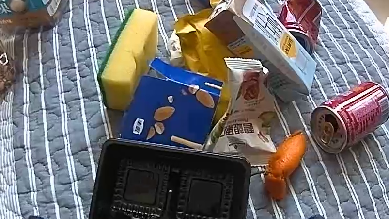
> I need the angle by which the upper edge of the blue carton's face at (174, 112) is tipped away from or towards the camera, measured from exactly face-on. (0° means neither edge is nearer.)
away from the camera by 5 deg
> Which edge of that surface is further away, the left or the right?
the left edge
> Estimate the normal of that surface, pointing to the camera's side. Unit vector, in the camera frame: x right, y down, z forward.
x=-0.08, y=-0.10, z=-0.99
